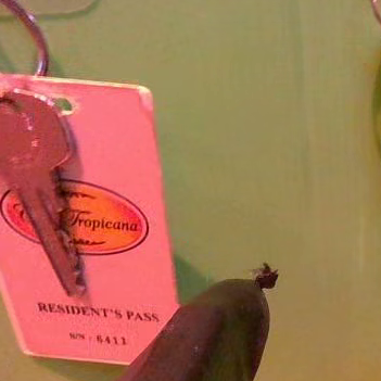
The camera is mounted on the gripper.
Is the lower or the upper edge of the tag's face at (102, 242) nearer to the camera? the upper edge
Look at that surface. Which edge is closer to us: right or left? the right edge
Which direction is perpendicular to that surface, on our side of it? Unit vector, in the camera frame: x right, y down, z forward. x=-0.27, y=0.34, z=-0.90
